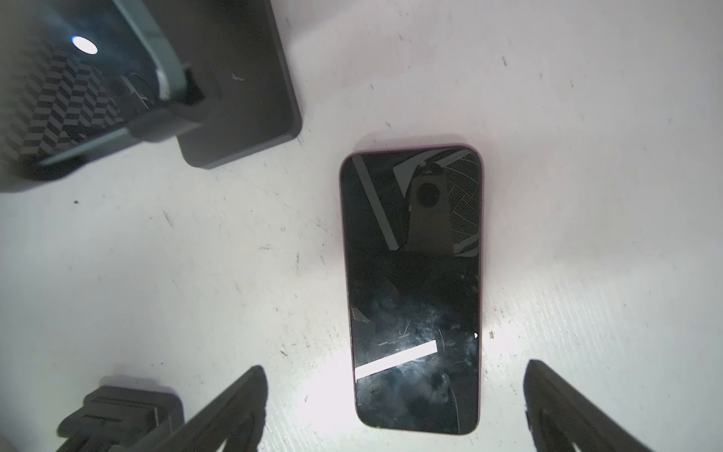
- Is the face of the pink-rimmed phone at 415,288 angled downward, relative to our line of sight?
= Yep.
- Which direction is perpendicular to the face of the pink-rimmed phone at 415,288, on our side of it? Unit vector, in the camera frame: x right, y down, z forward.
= (-0.26, 0.12, -0.96)
